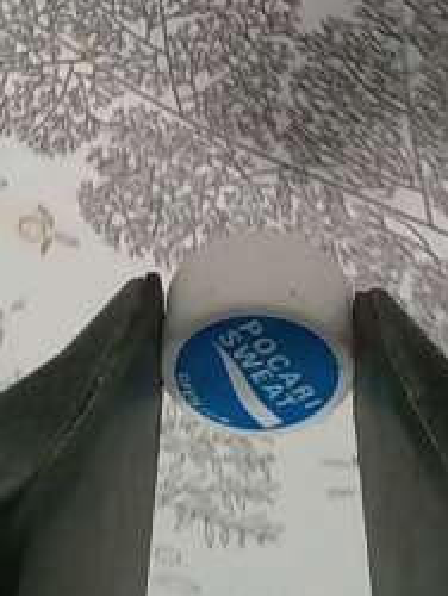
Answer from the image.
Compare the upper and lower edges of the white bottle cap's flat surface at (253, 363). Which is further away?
The lower edge.
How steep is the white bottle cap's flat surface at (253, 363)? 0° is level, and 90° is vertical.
7 deg.
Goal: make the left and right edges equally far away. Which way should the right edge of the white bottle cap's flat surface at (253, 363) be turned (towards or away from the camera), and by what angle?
0 deg.
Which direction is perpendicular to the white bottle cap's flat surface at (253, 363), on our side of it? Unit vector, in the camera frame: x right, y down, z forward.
(-0.03, 0.63, -0.77)
